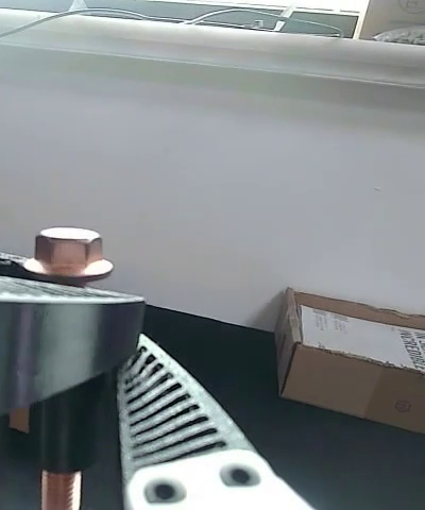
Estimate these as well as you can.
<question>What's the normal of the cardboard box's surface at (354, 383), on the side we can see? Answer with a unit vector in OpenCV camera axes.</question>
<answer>[-0.06, 0.34, -0.94]</answer>
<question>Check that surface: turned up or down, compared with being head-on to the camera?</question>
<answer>down</answer>
